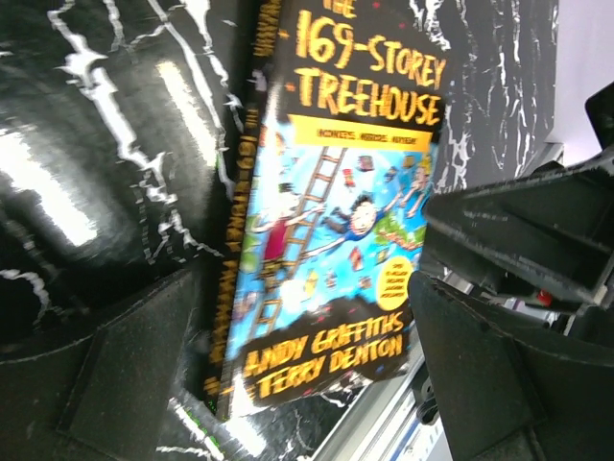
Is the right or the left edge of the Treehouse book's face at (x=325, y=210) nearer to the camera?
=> left
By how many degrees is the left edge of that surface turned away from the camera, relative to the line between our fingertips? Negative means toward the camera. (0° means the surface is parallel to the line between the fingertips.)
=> -39
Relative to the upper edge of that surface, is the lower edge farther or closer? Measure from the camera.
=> farther
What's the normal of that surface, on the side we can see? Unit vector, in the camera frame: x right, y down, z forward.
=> [0.62, 0.18, -0.76]
